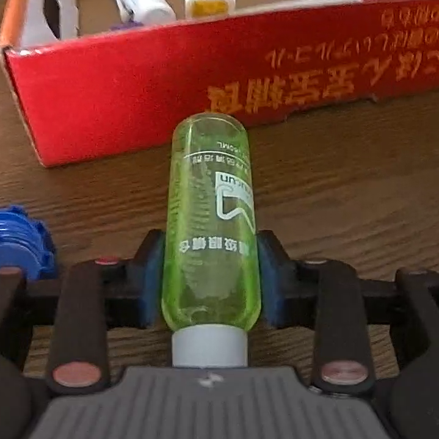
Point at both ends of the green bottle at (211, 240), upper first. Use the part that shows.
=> (211, 113) and (212, 366)
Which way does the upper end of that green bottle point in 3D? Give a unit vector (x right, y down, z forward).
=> [-0.01, -0.85, 0.53]
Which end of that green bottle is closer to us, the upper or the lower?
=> Lower.
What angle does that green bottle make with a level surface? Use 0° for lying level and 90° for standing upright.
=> 6 deg.
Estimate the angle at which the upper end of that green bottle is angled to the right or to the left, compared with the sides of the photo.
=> 0 deg.
